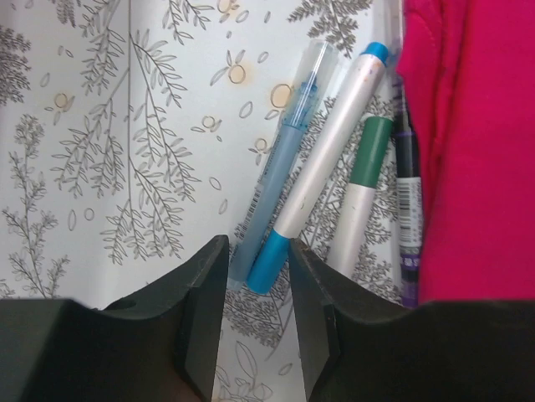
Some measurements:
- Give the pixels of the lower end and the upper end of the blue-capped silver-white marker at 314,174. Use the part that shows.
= 254,291 and 381,43
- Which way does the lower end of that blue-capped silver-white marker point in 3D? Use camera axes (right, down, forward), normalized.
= x=-0.45, y=0.89, z=0.07
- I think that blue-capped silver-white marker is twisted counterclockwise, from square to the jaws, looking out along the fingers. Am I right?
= No
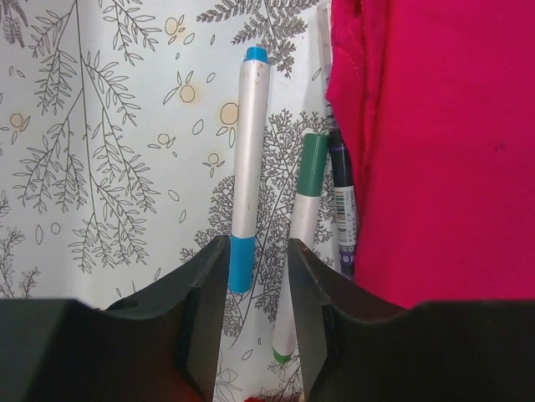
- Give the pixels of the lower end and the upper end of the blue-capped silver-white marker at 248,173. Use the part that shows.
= 239,292 and 258,47
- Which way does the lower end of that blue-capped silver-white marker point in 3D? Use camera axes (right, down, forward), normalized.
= x=-0.08, y=0.99, z=0.11
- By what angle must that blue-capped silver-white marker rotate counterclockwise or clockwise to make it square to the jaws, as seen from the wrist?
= Turn it counterclockwise by 6 degrees
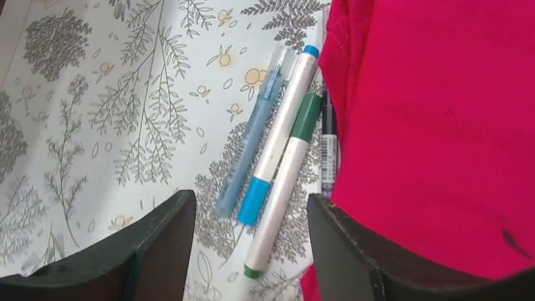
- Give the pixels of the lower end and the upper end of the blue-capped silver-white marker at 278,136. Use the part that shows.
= 245,223 and 313,46
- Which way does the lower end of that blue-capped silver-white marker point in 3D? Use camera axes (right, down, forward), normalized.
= x=-0.36, y=0.93, z=-0.09
